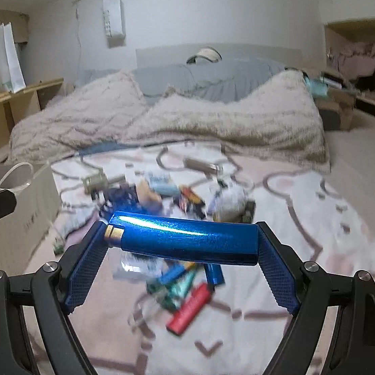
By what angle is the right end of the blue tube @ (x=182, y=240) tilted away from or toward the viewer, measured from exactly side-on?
Toward by 4 deg.

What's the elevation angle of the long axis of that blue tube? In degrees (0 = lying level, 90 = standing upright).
9 deg.

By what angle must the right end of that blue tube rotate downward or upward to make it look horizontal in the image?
Turn it up by 8 deg.

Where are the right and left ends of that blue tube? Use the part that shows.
(x=259, y=247) and (x=107, y=226)

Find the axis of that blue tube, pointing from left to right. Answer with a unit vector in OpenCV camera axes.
[0.99, 0.12, -0.07]

